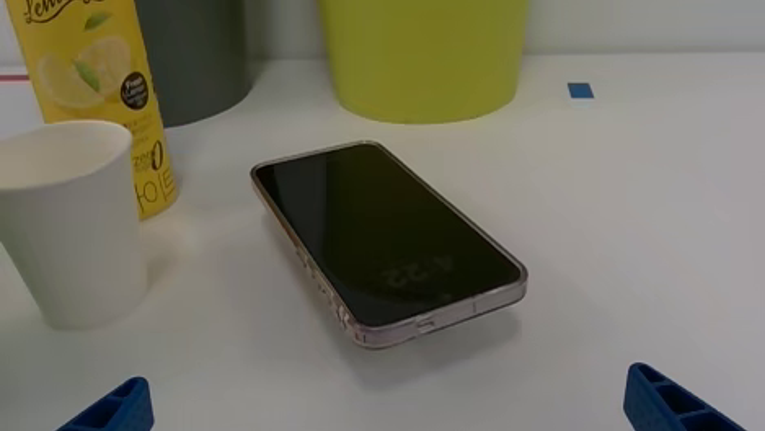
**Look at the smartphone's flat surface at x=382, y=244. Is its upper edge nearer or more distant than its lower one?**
More distant.

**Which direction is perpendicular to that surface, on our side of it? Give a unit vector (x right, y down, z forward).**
[-0.06, -0.85, -0.53]

